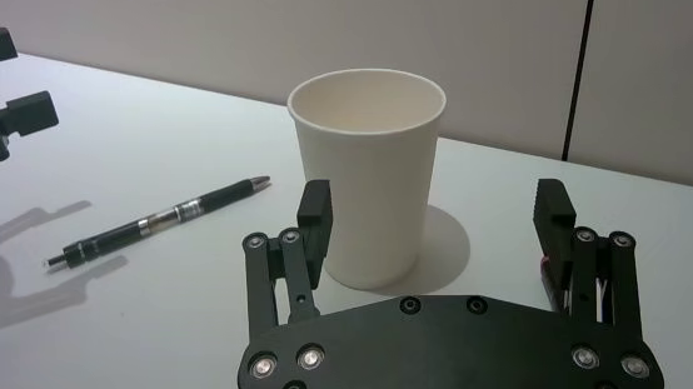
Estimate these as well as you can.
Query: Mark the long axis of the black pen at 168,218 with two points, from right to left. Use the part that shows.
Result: 270,179 and 44,266
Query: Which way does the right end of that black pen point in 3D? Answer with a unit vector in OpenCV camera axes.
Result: (0.84, -0.36, 0.41)
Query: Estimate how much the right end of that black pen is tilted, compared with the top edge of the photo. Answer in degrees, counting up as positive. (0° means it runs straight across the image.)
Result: 21
